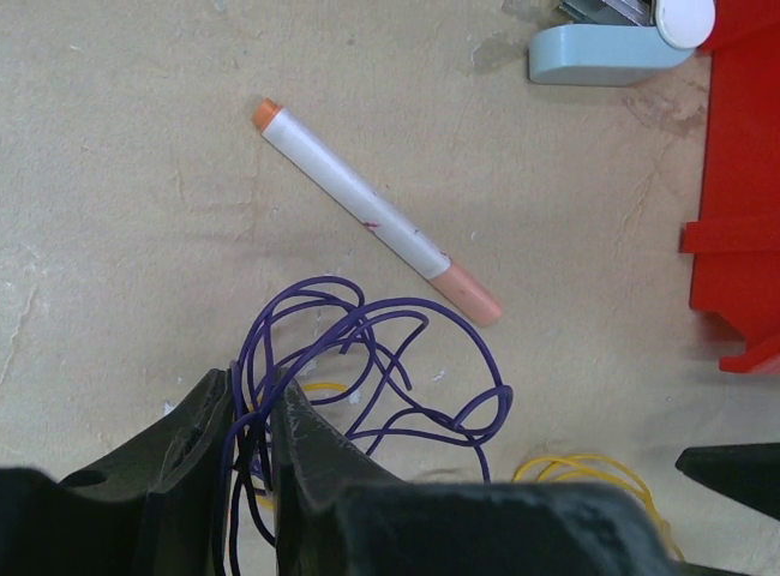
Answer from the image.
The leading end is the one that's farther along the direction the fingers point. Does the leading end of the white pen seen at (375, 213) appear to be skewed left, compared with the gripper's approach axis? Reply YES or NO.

YES

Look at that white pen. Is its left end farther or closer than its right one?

closer

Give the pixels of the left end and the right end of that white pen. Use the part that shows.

(257, 107) and (494, 322)

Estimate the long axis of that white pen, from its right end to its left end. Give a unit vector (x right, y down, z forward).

x=-0.70, y=-0.63, z=-0.34

